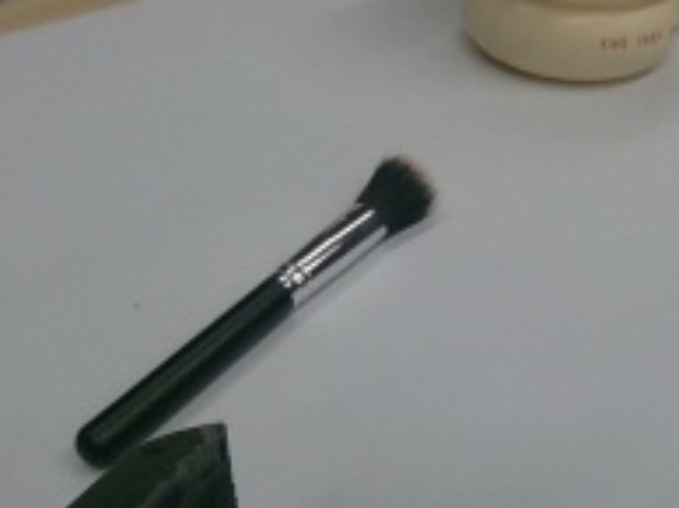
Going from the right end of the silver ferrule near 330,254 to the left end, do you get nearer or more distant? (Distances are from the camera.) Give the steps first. Ends: left 283,291; right 377,217
Axis, right to left (right, down, forward): [-0.63, 0.50, -0.59]
Result: Nearer.
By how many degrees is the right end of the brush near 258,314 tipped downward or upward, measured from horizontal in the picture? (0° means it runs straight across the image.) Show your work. Ends: right 423,177; left 84,459
Result: Upward by 40°.
